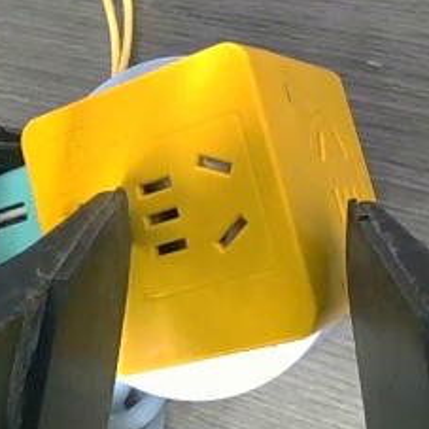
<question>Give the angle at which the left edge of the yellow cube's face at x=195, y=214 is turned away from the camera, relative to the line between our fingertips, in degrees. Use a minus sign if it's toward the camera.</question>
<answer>22</answer>
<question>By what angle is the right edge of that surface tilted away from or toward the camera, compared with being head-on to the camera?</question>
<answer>26 degrees toward the camera.</answer>
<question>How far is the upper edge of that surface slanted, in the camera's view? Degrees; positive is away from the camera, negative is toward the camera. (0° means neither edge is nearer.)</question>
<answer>-6</answer>
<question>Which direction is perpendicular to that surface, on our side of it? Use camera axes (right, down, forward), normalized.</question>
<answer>(-0.42, 0.09, -0.90)</answer>
